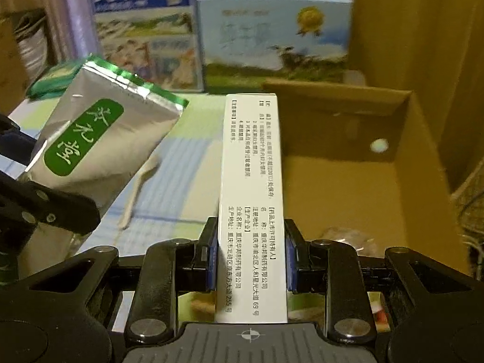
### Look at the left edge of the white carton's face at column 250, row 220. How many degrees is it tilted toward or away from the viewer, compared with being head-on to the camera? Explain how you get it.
Normal (right, down, forward): x=-0.05, y=-0.49, z=-0.87
Result: 2 degrees away

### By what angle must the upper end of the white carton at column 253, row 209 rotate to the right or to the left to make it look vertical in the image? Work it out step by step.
Ends: upper column 256, row 94; lower column 249, row 324
Result: Turn it 2 degrees left

